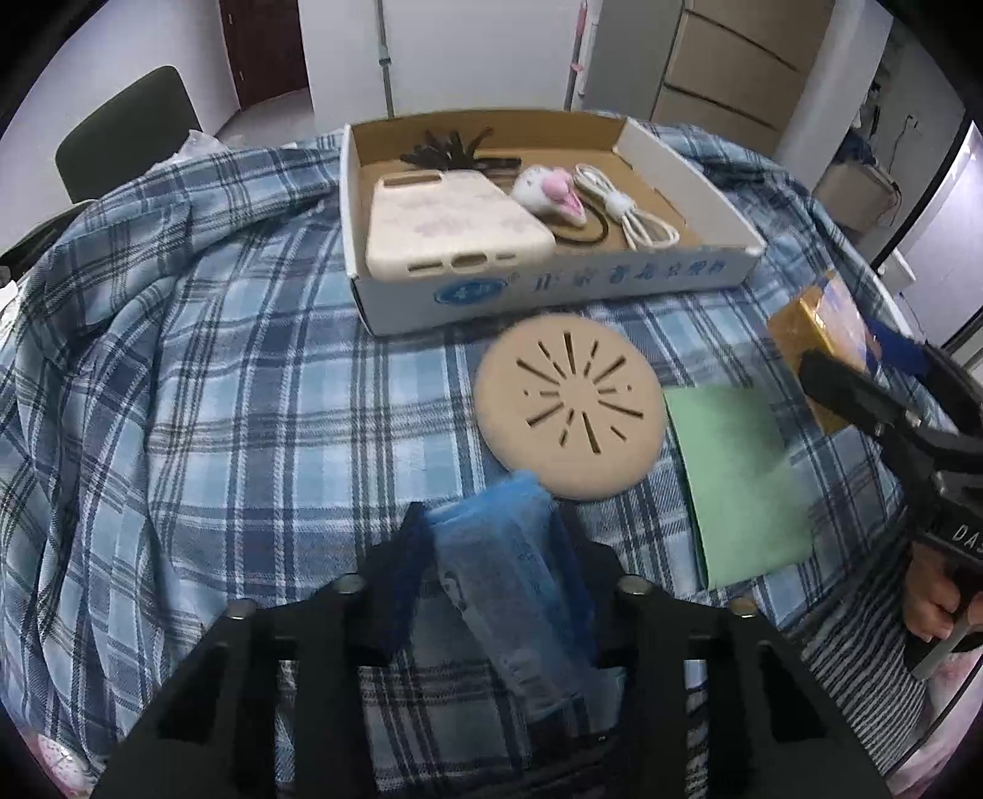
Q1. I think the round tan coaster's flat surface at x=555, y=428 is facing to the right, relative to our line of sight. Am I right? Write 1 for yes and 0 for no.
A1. 1

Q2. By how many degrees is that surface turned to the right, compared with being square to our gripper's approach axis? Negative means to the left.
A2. 5

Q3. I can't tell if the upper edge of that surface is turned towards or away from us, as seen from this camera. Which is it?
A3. away from us

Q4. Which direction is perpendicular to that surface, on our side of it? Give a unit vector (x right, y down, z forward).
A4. [0.08, -0.47, -0.88]

